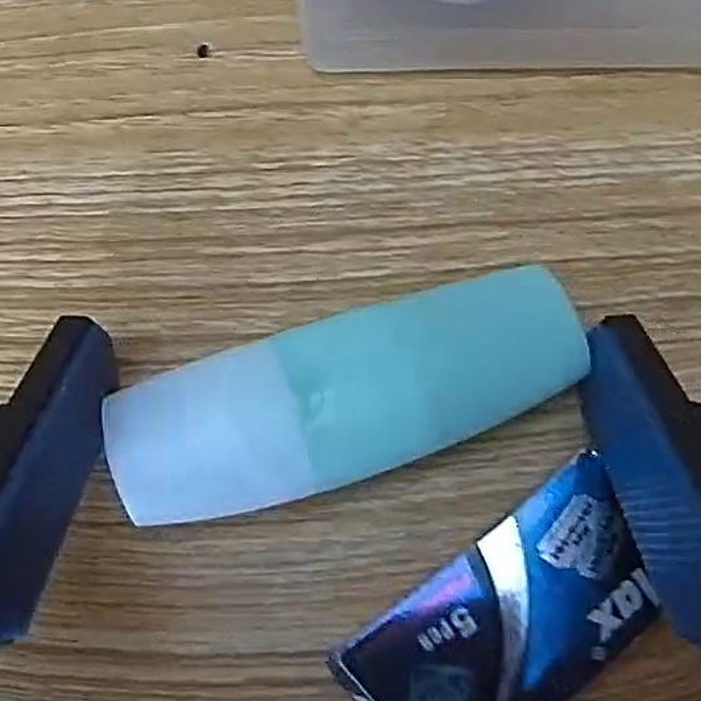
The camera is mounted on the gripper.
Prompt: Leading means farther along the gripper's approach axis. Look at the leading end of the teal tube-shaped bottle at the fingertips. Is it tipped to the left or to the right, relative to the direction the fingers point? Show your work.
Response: Ends: right (580, 315); left (106, 464)
Axis, left to right (right, down, forward): (0.94, -0.30, 0.13)
Fingers: (-0.01, -0.52, 0.85)
Result: to the right

